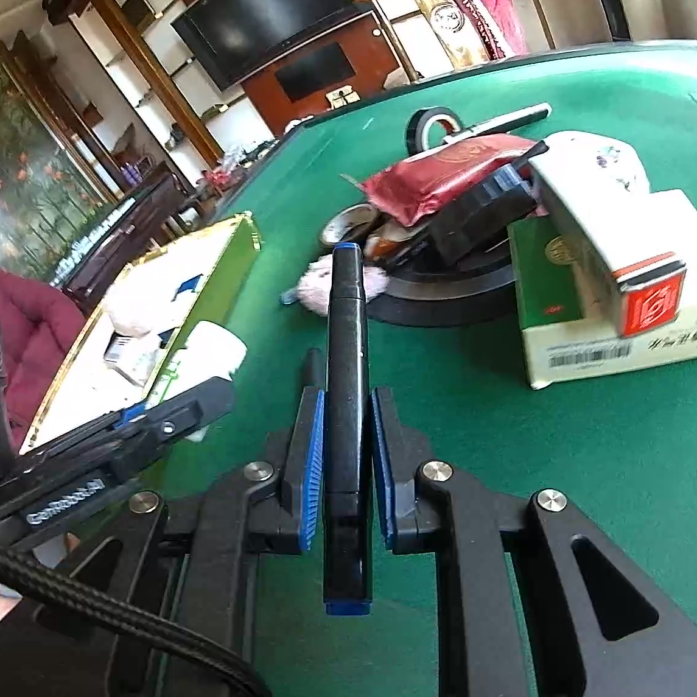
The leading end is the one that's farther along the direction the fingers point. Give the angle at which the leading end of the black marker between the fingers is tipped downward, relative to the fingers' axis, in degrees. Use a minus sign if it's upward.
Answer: -37
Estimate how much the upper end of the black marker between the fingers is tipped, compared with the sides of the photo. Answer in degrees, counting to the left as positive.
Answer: 0
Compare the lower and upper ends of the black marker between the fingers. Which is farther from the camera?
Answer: the upper end
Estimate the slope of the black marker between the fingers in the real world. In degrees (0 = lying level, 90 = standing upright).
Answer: 8 deg
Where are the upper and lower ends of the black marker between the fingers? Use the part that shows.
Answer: (346,243) and (348,614)
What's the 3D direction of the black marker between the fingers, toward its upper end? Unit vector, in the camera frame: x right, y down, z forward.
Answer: (-0.01, -0.85, 0.53)
